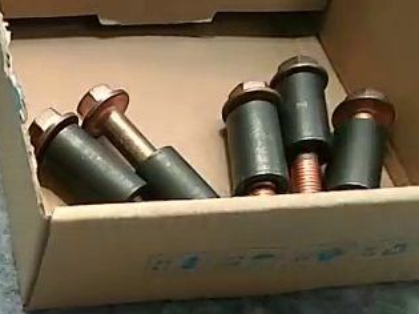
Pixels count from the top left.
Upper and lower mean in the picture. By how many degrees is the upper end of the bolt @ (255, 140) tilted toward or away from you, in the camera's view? Away from me by 40 degrees
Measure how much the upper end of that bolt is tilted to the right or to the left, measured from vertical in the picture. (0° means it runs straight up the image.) To the left by 7 degrees
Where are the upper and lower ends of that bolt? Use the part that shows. (248, 81) and (262, 197)
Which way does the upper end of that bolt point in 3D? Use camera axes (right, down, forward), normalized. (-0.09, -0.77, 0.63)
